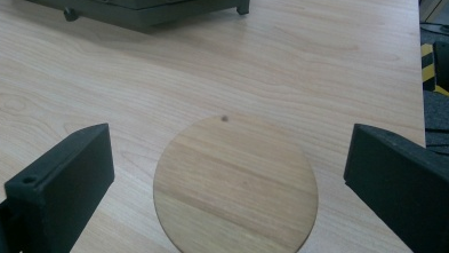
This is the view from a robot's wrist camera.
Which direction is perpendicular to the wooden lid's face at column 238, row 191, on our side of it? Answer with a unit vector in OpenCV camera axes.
(0.02, -0.54, -0.84)
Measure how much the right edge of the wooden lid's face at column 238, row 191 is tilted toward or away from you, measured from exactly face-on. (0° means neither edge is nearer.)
away from me by 5°
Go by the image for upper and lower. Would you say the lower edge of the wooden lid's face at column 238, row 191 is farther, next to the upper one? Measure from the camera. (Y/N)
N
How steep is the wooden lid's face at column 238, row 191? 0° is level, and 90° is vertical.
1°
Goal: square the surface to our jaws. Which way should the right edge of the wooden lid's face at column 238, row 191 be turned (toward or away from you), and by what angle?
turn it away from me by 2°
